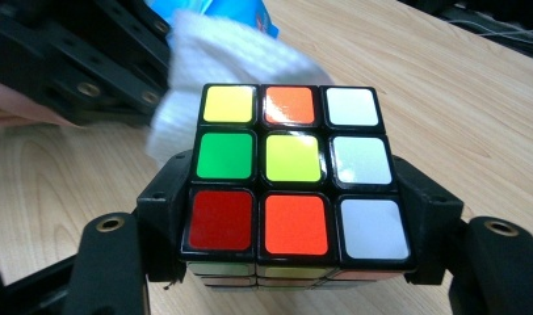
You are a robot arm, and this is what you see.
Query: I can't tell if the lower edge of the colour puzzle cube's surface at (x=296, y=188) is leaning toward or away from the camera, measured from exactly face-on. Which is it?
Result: Toward the camera
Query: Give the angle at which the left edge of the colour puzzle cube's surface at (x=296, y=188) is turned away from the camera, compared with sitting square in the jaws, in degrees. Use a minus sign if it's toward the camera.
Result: 1
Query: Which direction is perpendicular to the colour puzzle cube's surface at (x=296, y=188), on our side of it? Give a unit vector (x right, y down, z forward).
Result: [0.03, -0.47, -0.88]
